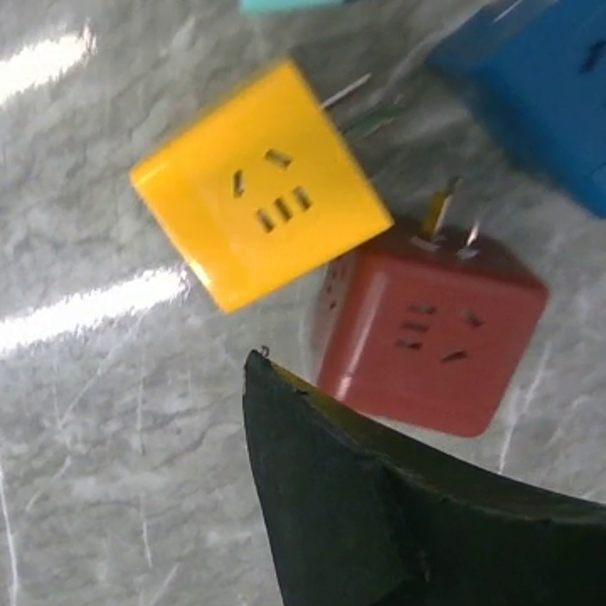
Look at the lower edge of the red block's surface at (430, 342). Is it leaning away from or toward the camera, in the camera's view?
away from the camera
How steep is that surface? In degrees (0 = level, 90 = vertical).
1 degree
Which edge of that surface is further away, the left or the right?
the right edge
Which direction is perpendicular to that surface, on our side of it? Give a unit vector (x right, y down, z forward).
(0.07, 0.39, -0.92)
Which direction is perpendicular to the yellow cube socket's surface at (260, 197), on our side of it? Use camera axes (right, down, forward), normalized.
(0.06, 0.39, -0.92)
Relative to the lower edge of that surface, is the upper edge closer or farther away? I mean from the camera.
closer
